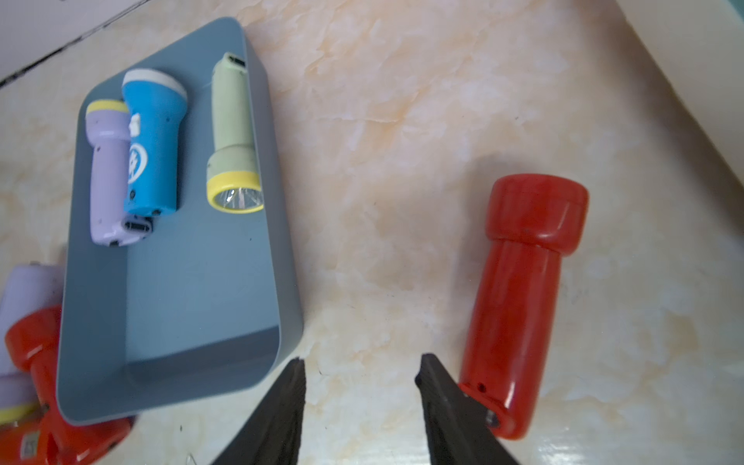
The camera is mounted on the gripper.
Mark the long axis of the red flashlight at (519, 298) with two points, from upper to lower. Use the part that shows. (546, 175) and (490, 432)
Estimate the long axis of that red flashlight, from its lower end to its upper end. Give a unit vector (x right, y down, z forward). [0.27, -0.96, 0.07]
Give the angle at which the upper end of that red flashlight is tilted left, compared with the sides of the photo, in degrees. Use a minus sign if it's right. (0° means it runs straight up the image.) -12
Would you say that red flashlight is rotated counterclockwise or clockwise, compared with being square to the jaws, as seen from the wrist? Clockwise.
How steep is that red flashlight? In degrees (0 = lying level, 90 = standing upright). 3°.
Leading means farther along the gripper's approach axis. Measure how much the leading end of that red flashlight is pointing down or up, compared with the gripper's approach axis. Up by 59°.
